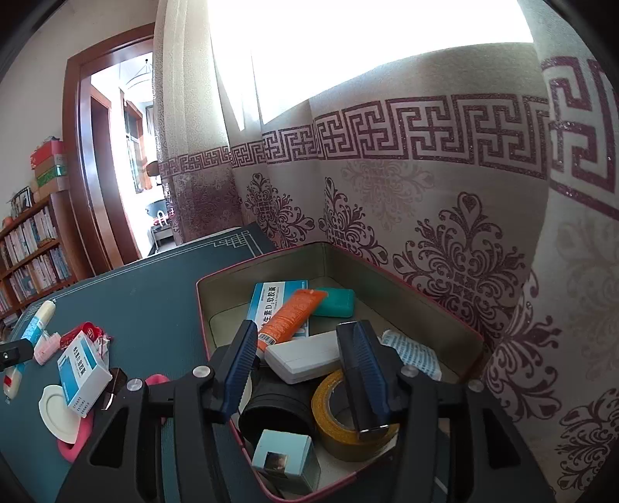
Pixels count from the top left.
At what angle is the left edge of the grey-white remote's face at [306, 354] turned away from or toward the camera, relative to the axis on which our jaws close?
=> 2 degrees away
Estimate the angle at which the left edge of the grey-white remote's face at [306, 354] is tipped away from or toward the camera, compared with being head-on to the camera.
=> 2 degrees away
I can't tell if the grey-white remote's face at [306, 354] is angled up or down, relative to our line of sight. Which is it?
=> Up
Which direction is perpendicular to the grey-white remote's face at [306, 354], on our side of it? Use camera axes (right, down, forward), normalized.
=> (-0.02, -0.96, -0.28)
